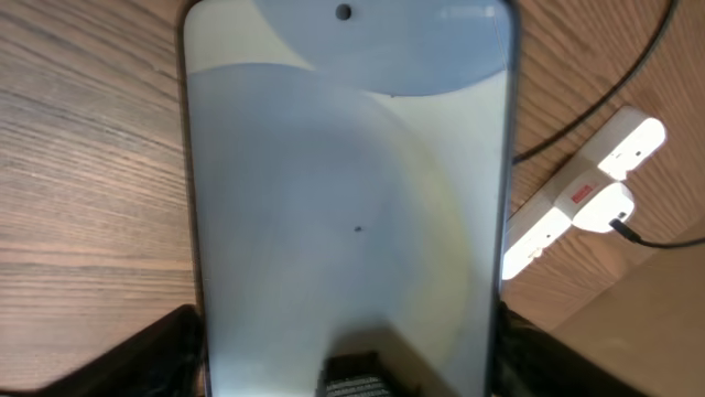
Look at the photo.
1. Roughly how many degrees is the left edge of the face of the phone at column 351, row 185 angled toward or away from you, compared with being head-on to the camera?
Away from me by 1°.
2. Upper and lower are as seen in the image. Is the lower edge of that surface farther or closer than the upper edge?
Farther.
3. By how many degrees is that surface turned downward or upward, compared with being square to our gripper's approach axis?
Upward by 13°.
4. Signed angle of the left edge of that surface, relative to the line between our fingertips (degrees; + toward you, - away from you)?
0
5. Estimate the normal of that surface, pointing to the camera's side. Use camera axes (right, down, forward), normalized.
(-0.01, 0.23, -0.97)
